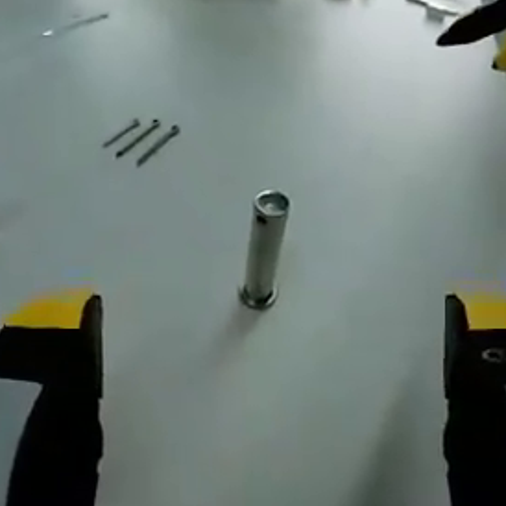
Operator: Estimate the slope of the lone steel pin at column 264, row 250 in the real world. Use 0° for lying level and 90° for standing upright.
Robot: 89 degrees
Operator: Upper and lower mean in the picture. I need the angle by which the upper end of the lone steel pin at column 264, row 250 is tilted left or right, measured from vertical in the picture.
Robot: right by 10 degrees
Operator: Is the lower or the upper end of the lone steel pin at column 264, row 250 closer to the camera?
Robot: the upper end
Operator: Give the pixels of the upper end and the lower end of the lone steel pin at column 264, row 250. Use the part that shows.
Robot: column 274, row 190 and column 253, row 309
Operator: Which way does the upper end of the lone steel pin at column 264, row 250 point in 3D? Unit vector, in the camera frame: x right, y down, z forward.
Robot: x=0.09, y=-0.65, z=-0.76
